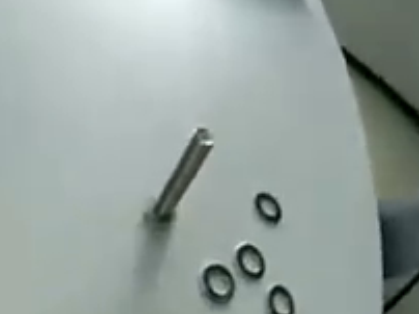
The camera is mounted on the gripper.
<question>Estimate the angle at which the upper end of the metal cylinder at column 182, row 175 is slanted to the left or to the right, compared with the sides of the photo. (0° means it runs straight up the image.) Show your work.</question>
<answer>Ends: upper column 207, row 131; lower column 156, row 219
Result: 30 degrees right.</answer>
